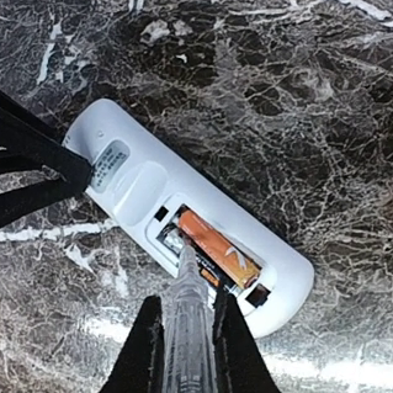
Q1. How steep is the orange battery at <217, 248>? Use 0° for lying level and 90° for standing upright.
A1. 6°.

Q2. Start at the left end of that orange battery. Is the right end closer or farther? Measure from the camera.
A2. Closer.

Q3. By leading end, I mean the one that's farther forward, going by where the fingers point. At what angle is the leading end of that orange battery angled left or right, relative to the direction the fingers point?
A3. 46° left.

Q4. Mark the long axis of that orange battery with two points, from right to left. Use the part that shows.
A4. <253, 282> and <181, 213>

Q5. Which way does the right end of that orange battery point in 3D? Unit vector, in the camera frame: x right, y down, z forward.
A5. (0.69, 0.66, -0.30)

